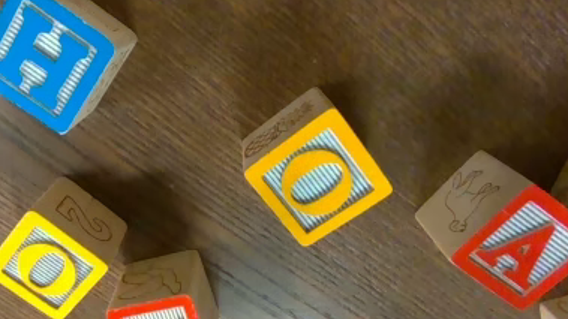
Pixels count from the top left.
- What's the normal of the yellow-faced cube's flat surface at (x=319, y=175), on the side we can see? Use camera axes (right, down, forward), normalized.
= (0.09, 0.30, -0.95)
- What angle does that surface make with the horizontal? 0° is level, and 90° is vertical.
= 1°
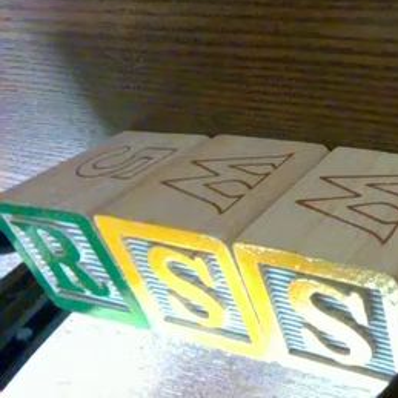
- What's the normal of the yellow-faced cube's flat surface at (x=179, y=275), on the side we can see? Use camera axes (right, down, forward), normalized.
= (-0.66, 0.53, -0.53)
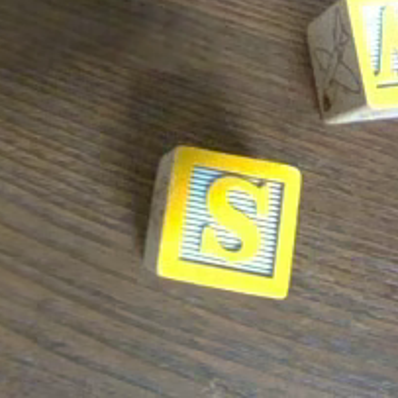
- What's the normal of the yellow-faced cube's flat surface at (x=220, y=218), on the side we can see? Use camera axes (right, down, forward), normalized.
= (0.17, 0.00, -0.99)
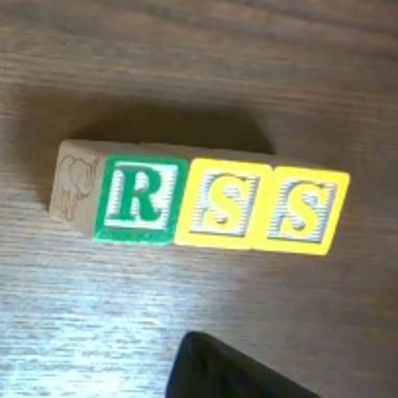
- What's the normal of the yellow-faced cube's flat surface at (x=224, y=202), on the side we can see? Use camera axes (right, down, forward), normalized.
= (0.61, 0.25, -0.75)
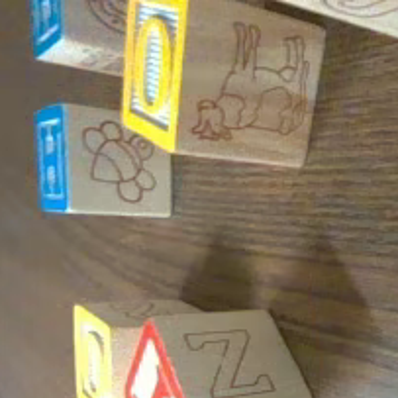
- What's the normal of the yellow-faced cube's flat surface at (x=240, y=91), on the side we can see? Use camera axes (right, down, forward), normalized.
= (0.38, 0.24, -0.89)
